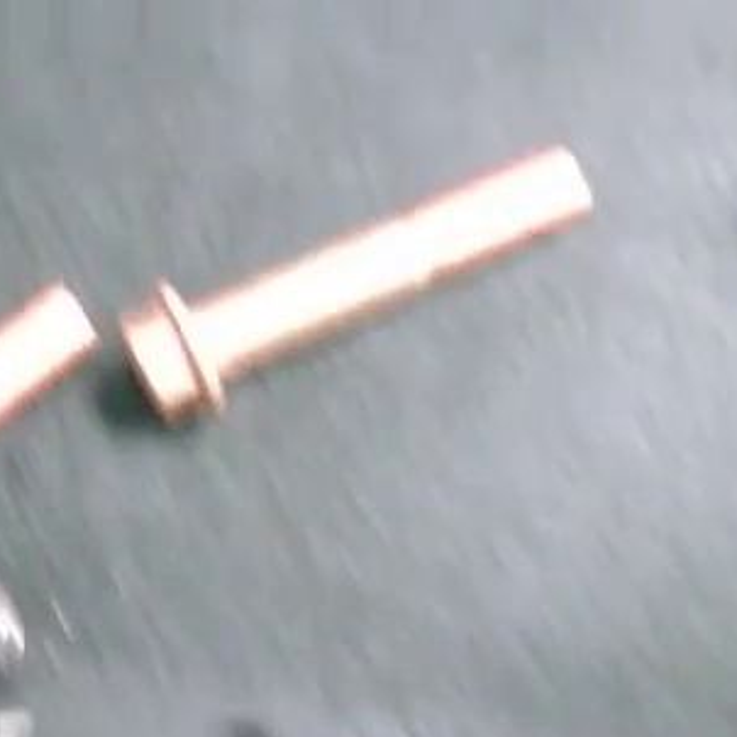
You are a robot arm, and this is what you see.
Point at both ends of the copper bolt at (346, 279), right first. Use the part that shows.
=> (583, 172) and (137, 375)
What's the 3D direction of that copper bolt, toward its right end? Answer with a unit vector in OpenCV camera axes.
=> [0.89, -0.39, 0.25]
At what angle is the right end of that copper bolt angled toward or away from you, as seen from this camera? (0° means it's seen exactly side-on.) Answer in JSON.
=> {"direction": "away", "degrees": 16}
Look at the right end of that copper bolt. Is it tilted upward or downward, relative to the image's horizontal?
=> up
